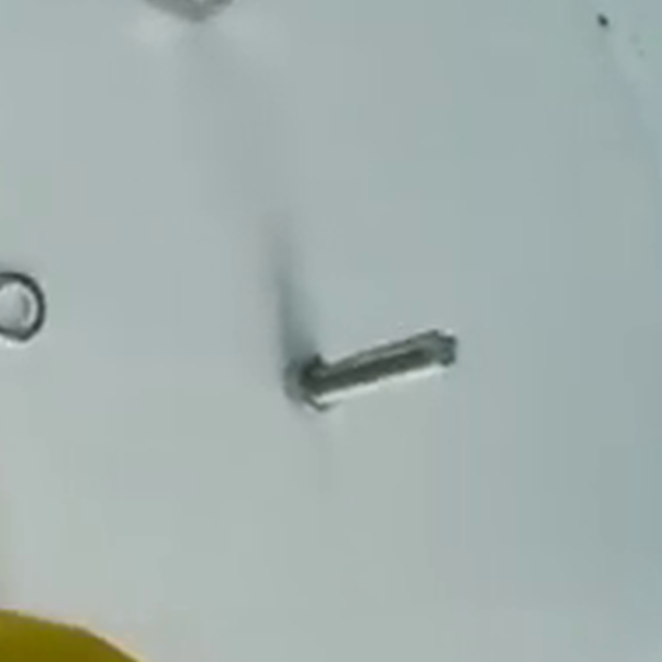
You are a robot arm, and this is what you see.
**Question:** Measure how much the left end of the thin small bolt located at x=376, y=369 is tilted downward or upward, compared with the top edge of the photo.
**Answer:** Downward by 16°

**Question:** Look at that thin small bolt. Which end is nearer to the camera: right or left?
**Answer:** The right end

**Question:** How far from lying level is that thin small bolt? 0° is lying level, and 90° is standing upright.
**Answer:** 89°

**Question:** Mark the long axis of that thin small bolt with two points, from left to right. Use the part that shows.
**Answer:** x=294, y=391 and x=457, y=344

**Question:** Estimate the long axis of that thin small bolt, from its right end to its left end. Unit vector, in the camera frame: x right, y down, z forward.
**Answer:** [-0.55, 0.20, 0.81]

